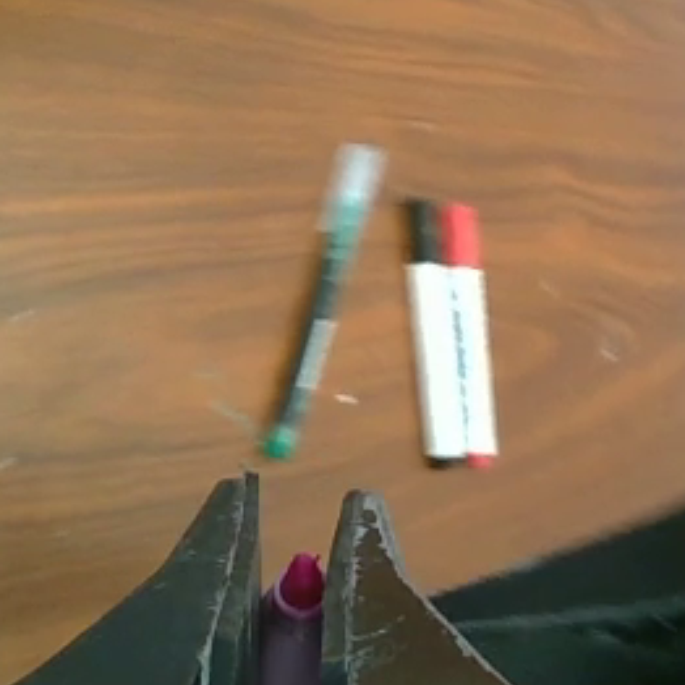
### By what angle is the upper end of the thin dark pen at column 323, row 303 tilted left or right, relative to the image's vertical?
Right by 15°

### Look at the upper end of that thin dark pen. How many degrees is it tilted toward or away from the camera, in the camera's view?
Away from the camera by 26°

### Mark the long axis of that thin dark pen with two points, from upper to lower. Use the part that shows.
column 367, row 144 and column 279, row 461

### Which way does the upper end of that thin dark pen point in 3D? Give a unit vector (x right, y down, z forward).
[0.23, -0.89, 0.39]

